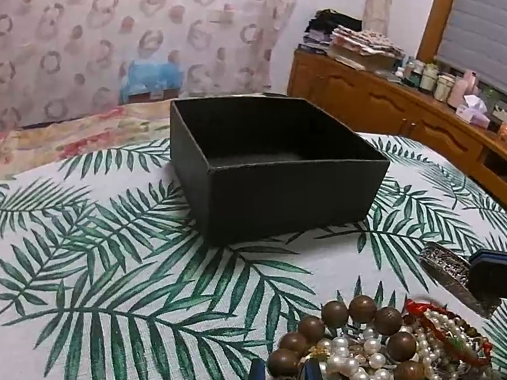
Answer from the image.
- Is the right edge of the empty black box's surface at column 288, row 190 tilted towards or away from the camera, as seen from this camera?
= Away.
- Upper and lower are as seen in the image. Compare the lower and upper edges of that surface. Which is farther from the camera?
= Lower.
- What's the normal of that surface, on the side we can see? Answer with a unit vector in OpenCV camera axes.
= x=0.37, y=0.56, z=-0.74
